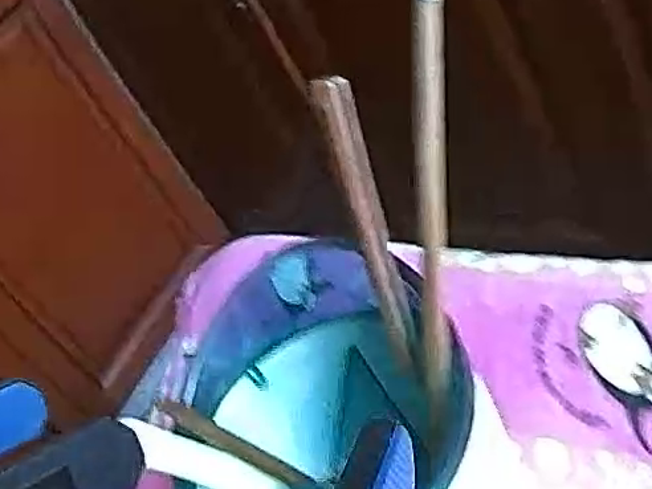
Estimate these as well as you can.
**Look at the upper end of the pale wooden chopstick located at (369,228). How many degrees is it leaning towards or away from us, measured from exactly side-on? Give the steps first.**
Ends: upper (329,75); lower (413,381)
Axis, lower to upper (right, down, forward): [-0.27, -0.89, -0.38]
Result: Towards us by 23°

